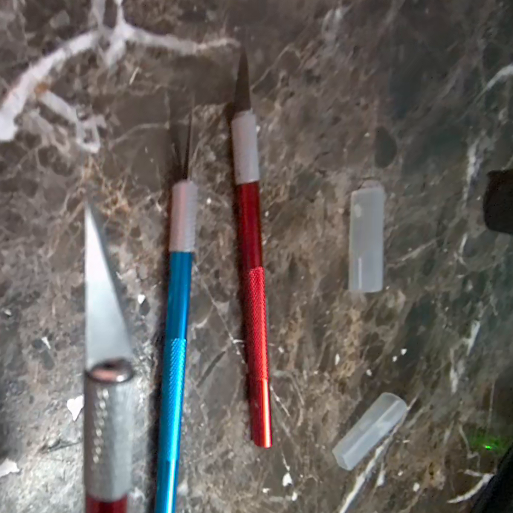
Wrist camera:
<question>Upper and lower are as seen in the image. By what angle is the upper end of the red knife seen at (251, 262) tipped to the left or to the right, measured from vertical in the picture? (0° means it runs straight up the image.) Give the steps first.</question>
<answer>Ends: upper (238, 50); lower (261, 447)
Result: left by 3 deg</answer>
